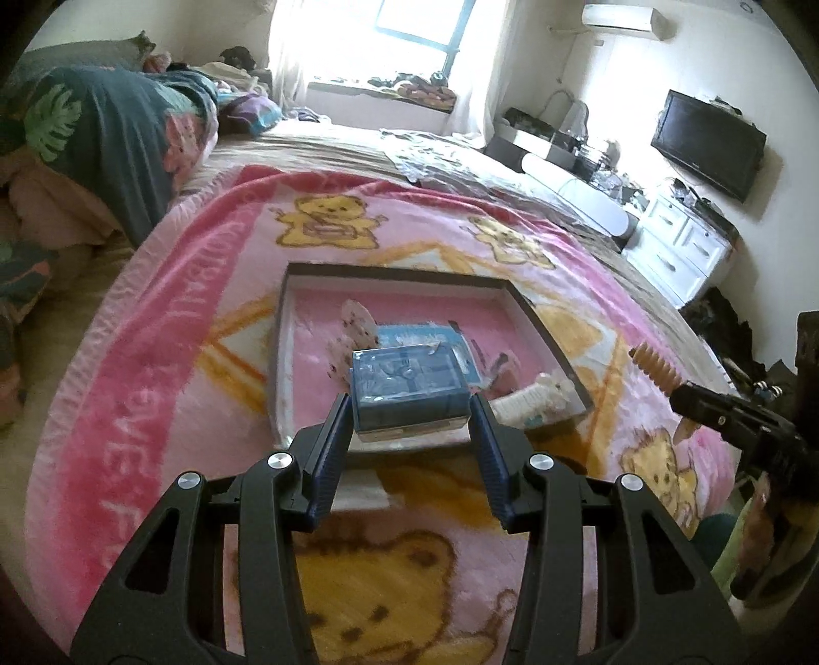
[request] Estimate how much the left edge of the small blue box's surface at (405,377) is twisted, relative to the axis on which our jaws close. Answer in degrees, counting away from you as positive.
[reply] 1
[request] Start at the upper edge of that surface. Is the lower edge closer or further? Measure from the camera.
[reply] Closer
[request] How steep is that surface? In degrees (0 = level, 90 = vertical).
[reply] 14 deg
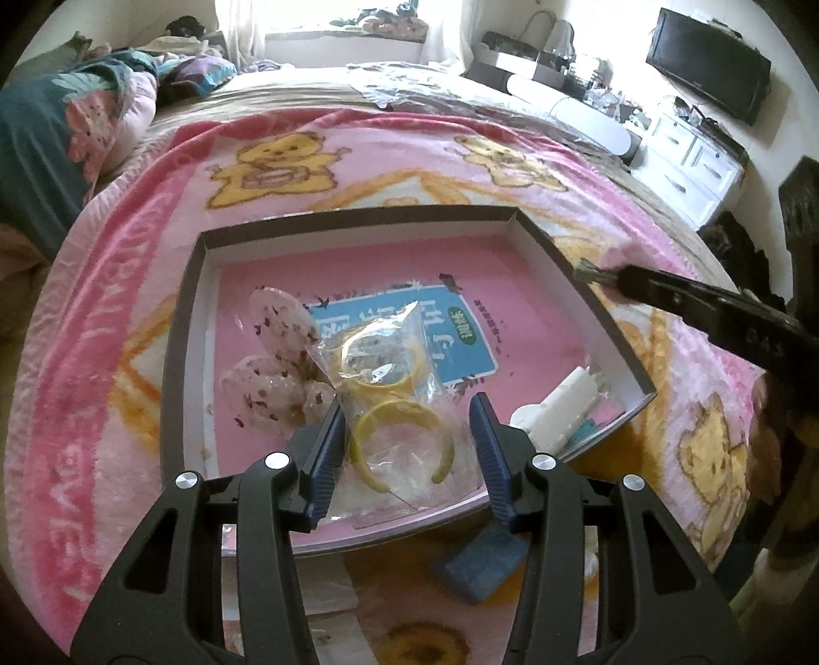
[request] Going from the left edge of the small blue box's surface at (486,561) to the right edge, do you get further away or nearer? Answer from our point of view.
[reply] Further away
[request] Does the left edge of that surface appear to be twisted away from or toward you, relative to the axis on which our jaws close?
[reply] Toward
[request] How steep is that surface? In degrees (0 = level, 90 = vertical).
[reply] 7 deg
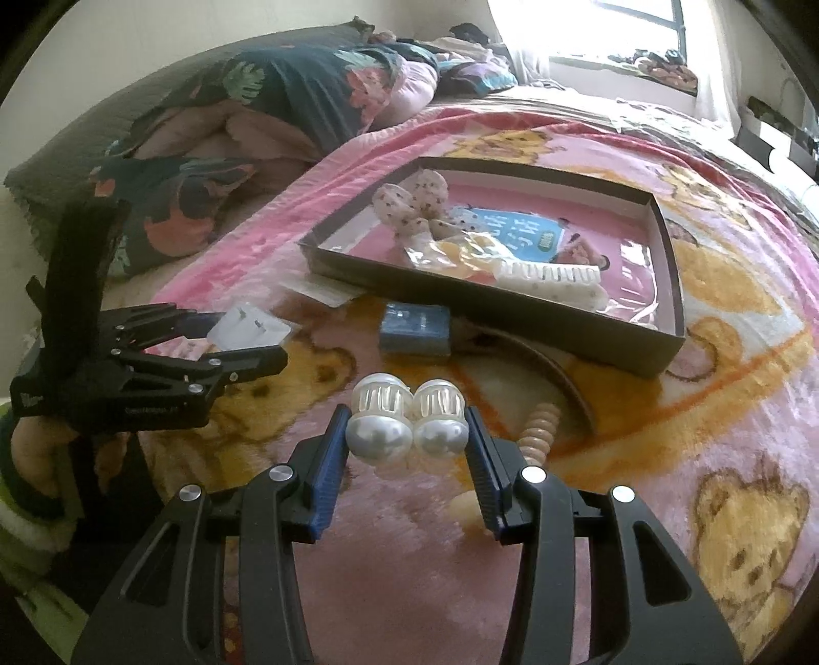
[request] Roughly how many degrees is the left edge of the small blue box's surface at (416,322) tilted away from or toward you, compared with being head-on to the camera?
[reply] Away by 3 deg
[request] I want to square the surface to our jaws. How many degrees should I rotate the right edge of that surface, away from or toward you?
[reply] Turn it away from me by 4 deg
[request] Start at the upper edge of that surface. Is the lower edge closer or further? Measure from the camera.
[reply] Closer
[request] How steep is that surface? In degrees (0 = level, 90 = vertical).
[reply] 7 deg
